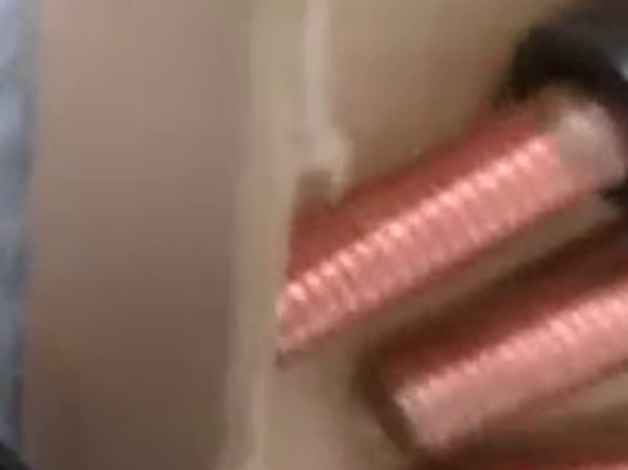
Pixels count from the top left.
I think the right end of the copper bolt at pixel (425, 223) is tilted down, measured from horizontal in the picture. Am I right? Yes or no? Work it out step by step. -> Ends: right (611, 114); left (255, 321)
Result: No.
